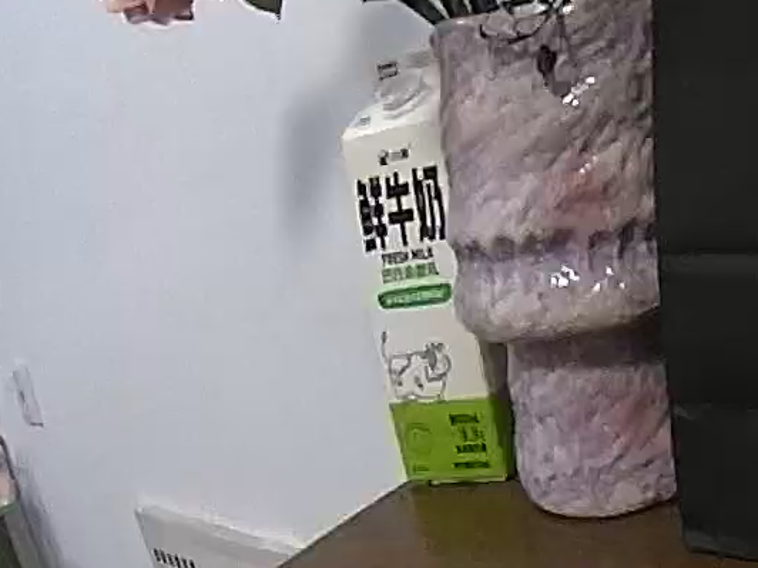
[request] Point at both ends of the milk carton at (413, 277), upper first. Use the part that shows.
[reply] (377, 60) and (467, 492)
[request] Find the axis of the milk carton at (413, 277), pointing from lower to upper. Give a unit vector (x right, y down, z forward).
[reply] x=-0.26, y=-0.96, z=-0.09
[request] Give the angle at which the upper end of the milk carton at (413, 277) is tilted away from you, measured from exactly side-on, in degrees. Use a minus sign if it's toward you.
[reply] -6
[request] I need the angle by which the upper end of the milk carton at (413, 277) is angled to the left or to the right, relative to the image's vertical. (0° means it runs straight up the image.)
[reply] to the left by 12 degrees
